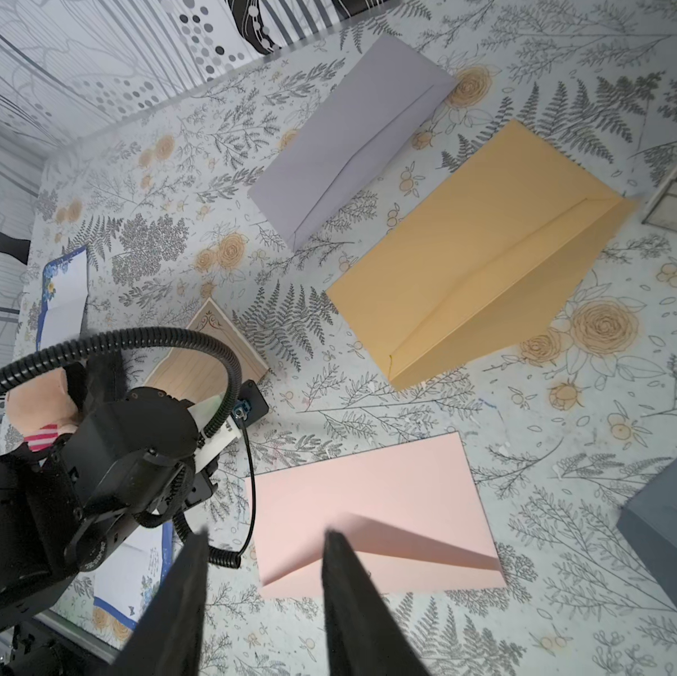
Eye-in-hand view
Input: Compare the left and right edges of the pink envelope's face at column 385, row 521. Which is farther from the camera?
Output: Left
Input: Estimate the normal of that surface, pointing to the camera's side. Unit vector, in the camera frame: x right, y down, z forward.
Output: [-0.33, -0.17, -0.93]
